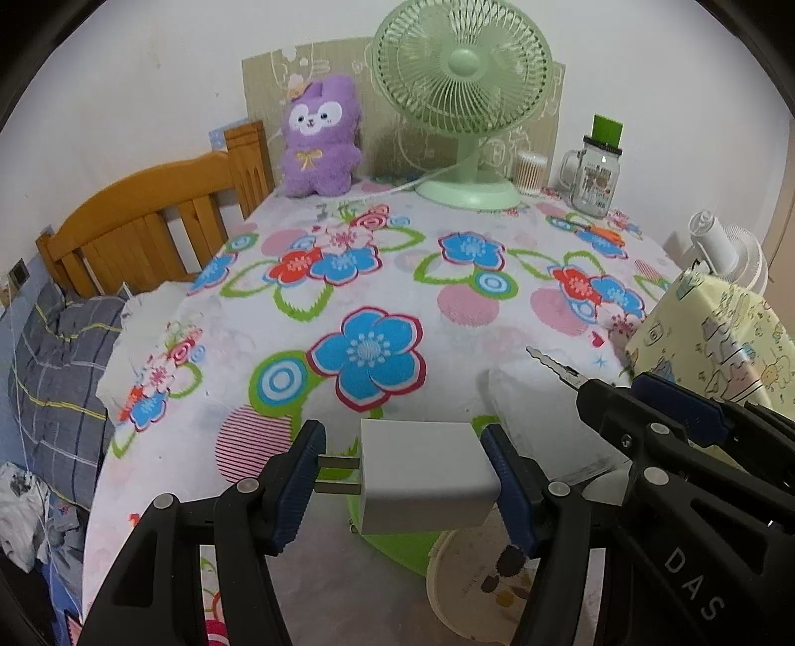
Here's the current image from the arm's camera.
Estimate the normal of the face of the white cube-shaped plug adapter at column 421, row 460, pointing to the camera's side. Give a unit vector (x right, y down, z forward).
x=0.11, y=-0.91, z=-0.40
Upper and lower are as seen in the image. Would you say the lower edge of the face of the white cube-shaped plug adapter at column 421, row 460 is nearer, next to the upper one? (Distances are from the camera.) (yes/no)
Yes
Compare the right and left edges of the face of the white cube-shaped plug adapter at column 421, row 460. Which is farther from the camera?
The right edge
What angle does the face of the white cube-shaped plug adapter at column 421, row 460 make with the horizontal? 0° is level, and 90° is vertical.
21 degrees
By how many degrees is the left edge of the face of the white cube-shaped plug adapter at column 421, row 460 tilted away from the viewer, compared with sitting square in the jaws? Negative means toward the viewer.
-6
